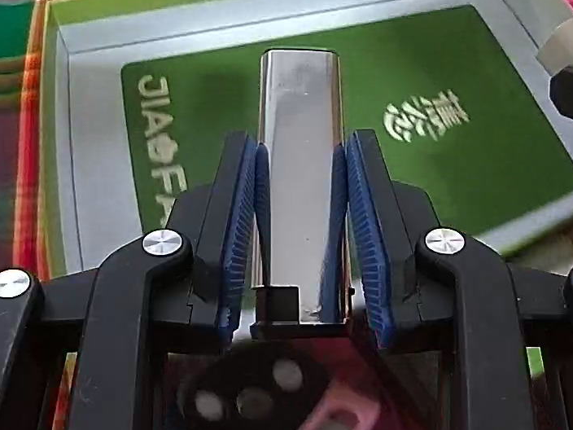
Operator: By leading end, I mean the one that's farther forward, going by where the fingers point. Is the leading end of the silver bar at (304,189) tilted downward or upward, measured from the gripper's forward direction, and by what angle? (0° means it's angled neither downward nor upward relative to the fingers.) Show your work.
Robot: Ends: upper (295,48); lower (313,328)
Axis, lower to upper (right, down, forward): [-0.04, -0.97, 0.23]
Fingers: [0.00, -0.62, 0.79]
Result: up by 39 deg
